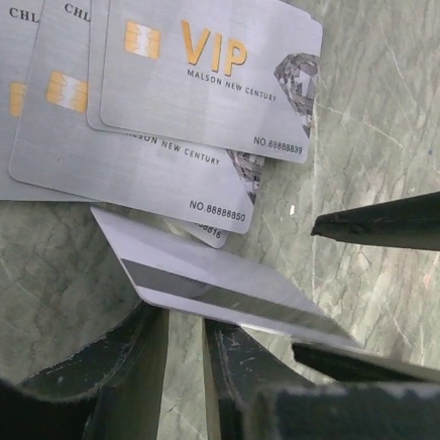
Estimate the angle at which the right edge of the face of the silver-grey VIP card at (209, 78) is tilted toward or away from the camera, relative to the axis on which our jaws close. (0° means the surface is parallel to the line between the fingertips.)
34° away
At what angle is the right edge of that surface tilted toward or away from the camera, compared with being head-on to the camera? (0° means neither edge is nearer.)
35° away
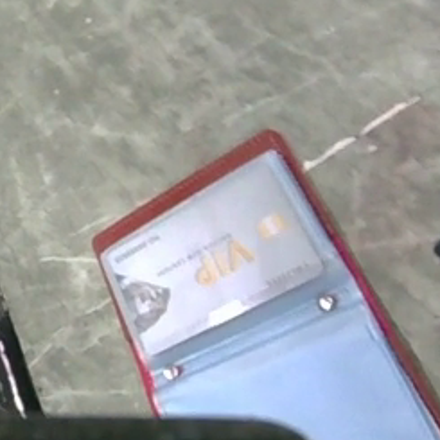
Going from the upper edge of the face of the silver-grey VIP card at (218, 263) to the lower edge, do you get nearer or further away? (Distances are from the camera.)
nearer
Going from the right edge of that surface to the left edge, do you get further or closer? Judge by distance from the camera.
further
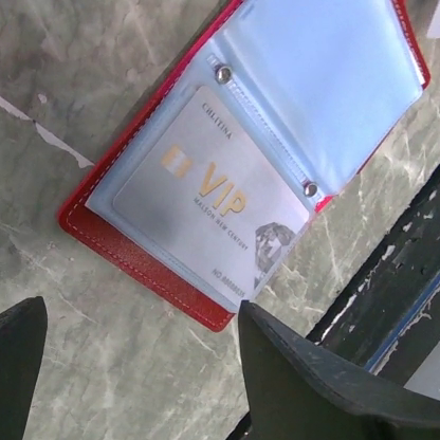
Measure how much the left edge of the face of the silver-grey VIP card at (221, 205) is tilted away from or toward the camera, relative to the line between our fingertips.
29° toward
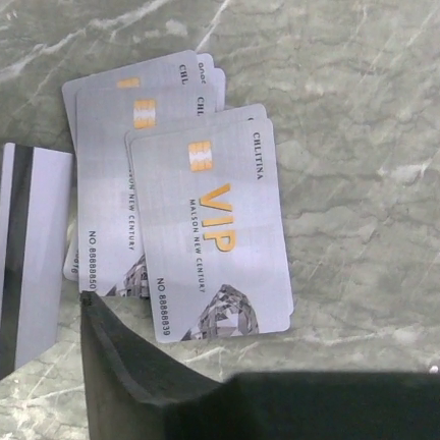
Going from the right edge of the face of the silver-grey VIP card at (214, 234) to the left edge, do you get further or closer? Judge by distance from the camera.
closer
